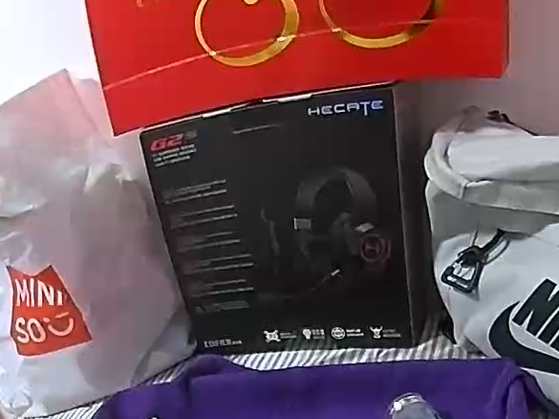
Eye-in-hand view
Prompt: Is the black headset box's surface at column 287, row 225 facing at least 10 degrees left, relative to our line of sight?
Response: Yes

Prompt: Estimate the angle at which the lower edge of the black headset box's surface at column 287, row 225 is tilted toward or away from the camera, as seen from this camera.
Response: 22 degrees away

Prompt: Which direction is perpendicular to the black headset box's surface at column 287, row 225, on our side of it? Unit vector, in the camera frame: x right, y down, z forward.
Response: x=-0.32, y=0.33, z=-0.89

